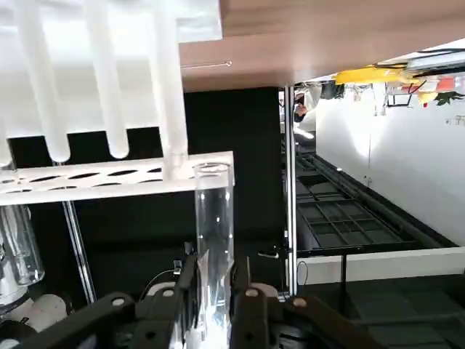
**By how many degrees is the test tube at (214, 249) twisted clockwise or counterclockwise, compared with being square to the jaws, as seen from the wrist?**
1 degree CW

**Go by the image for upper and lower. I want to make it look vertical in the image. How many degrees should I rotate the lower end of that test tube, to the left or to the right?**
0 degrees

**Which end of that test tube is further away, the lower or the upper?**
Lower

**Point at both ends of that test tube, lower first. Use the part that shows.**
(215, 348) and (214, 163)

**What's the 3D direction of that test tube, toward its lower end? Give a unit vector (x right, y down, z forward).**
[-0.01, 0.99, 0.15]

